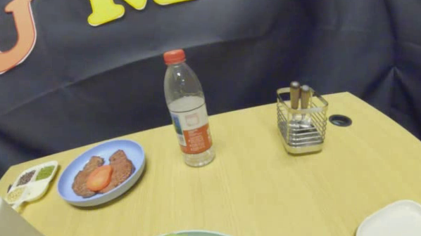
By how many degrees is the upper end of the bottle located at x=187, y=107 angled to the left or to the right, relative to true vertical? 4° to the right
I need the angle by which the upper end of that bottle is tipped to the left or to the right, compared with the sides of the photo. 12° to the left
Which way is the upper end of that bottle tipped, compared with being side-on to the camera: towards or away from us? towards us
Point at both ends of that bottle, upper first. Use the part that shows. x=174, y=49 and x=199, y=166
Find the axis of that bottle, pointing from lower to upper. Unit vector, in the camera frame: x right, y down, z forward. (-0.13, -0.94, -0.32)
